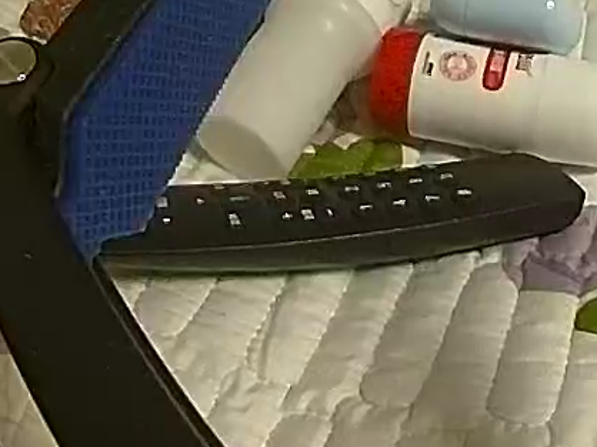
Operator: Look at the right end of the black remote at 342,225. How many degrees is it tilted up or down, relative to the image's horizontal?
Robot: 7 degrees up
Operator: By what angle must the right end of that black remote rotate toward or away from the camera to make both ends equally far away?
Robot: 0 degrees
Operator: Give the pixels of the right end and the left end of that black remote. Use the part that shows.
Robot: 581,181 and 102,240
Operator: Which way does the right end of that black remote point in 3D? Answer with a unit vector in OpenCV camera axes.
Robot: x=0.98, y=-0.17, z=-0.04
